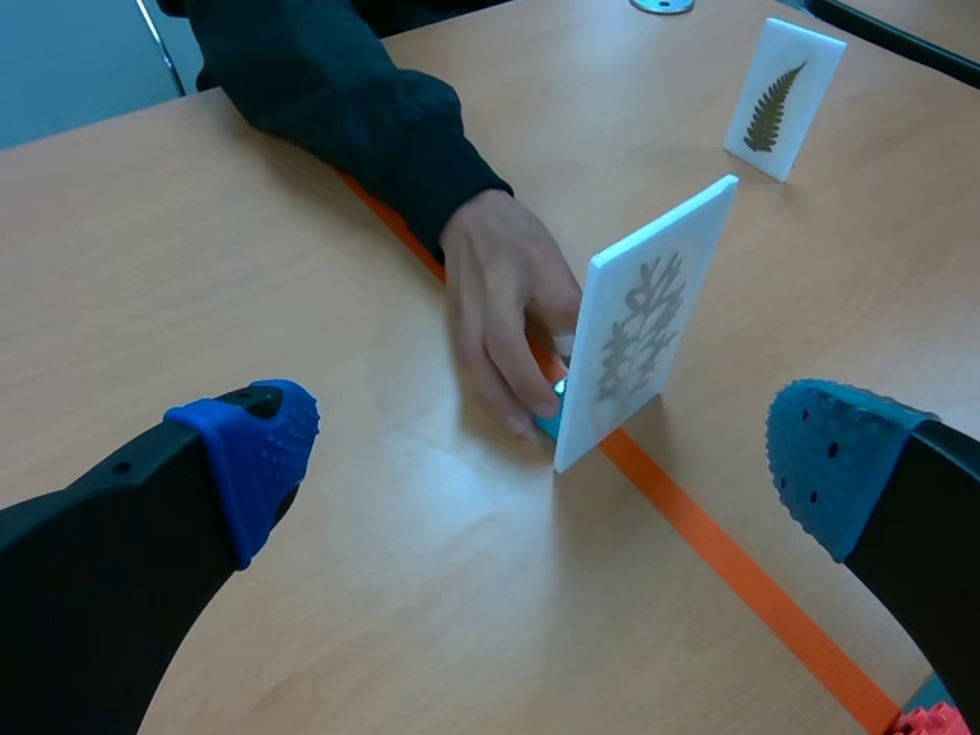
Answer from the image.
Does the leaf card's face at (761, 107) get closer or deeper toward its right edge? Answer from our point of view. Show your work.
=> Normal (right, down, forward): [-0.74, 0.34, -0.58]
Result: closer
